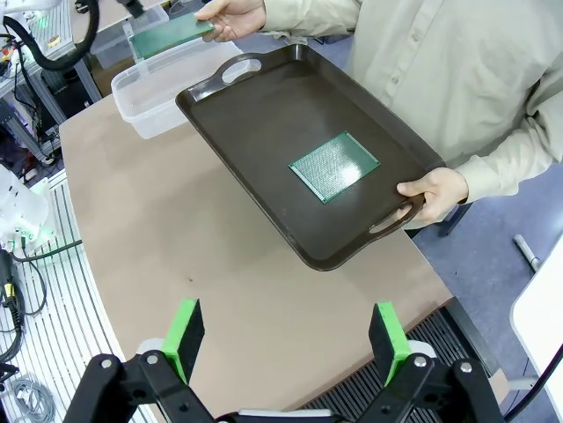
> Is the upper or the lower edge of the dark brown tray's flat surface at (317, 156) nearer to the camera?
The lower edge
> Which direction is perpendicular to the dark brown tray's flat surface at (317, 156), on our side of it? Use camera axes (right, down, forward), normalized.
x=0.03, y=-0.46, z=-0.89
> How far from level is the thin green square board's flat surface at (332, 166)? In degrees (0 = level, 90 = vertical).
2 deg
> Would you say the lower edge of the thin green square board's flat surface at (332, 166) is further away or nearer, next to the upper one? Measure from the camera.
Nearer
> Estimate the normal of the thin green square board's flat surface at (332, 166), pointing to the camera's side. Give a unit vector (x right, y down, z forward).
x=0.03, y=-0.47, z=-0.88
